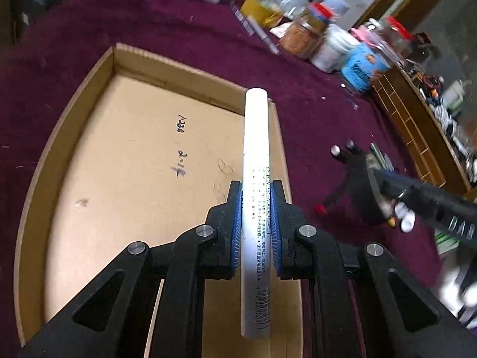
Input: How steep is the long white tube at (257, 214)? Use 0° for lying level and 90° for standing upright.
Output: 10°
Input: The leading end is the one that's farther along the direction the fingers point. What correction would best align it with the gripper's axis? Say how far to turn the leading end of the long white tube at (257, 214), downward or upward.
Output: Turn it 47° down
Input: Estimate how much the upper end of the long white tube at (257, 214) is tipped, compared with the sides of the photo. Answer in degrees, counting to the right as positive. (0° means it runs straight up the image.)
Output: 0
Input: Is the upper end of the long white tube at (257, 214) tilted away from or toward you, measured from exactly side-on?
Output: Away
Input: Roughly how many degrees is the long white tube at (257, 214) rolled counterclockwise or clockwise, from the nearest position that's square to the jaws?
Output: 0°
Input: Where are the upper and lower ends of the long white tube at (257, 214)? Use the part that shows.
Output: (256, 88) and (257, 337)
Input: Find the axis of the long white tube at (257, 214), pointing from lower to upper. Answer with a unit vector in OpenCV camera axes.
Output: [0.02, -0.96, 0.26]
